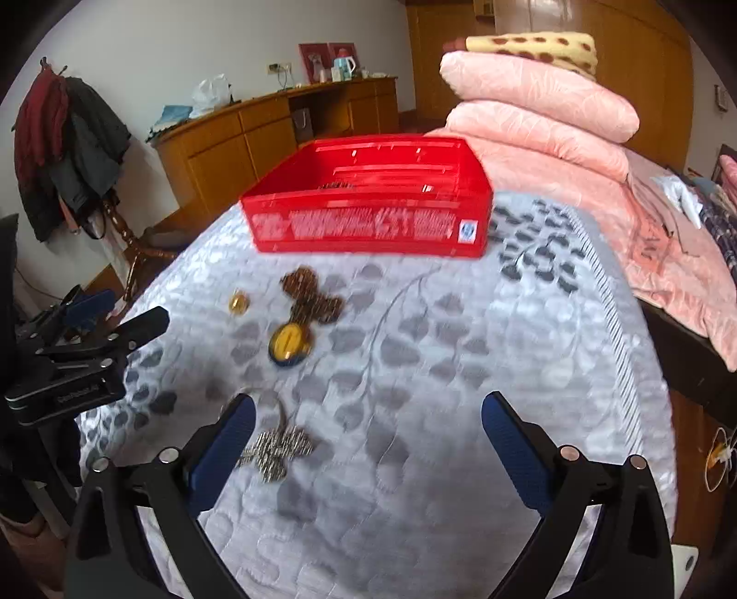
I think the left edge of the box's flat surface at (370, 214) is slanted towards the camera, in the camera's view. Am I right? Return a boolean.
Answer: false
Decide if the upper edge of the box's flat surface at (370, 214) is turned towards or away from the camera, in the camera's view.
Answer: towards the camera
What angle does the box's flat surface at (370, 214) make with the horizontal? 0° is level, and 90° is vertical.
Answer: 89°
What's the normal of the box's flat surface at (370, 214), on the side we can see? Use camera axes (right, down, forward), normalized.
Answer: x=-0.18, y=0.69, z=-0.70
